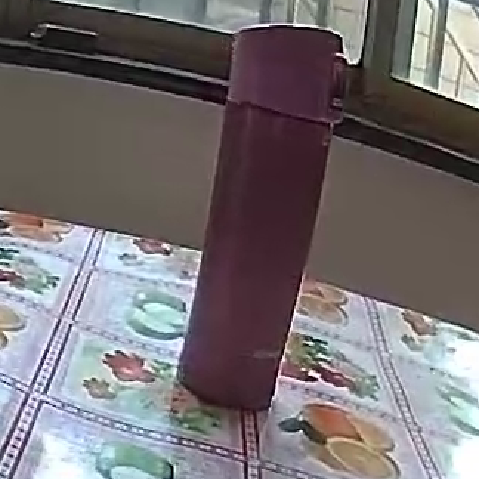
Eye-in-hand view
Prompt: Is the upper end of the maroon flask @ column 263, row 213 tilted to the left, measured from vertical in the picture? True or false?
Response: false

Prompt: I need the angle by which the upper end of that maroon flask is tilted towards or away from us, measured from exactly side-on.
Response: towards by 13°

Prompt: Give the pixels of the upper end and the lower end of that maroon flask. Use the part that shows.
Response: column 296, row 21 and column 215, row 405

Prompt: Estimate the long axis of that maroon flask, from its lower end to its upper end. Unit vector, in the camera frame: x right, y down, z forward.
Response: x=0.25, y=-0.94, z=-0.24

